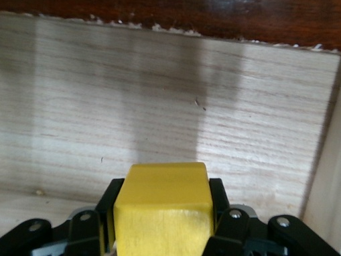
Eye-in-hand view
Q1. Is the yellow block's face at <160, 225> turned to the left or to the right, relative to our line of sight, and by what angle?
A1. left by 4 degrees

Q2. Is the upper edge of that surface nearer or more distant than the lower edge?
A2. nearer

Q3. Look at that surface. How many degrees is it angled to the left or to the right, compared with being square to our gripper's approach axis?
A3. right by 1 degree

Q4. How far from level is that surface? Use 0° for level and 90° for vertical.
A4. 4 degrees

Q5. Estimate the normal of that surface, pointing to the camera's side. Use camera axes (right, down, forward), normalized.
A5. (-0.03, 0.23, -0.97)

